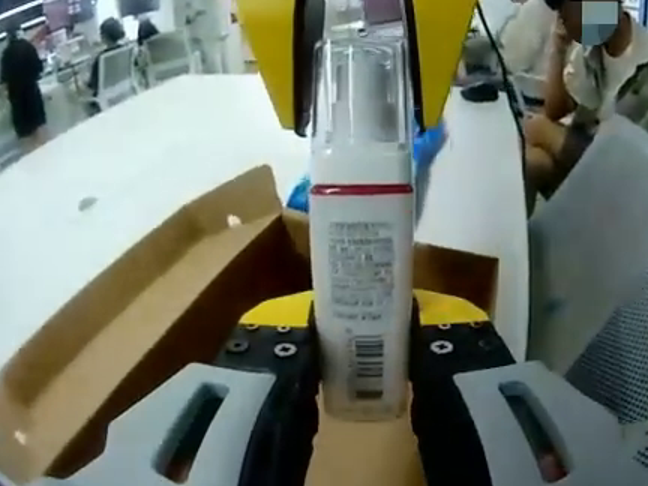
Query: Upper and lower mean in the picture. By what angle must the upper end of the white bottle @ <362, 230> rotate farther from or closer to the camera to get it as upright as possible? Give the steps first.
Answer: Ends: upper <357, 38>; lower <369, 419>
Axis, lower to upper (right, down, forward): (-0.04, -0.98, -0.22)
Up: (-0.11, -0.71, -0.70)
Result: turn it closer to the camera by 32 deg
